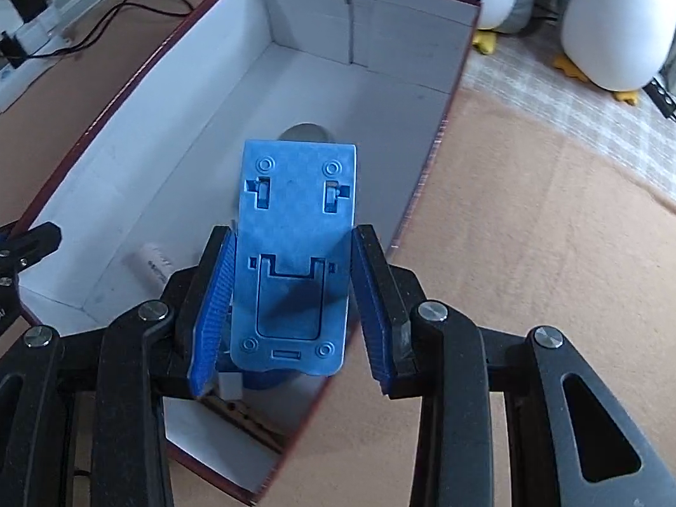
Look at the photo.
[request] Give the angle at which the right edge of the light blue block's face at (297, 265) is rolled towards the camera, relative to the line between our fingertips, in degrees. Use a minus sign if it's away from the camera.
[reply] 3
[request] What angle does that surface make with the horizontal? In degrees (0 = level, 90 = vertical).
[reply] 22 degrees
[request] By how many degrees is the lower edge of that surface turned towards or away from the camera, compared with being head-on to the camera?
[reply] 6 degrees away
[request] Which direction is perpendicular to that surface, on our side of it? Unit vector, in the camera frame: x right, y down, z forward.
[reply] (0.06, 0.08, -0.99)
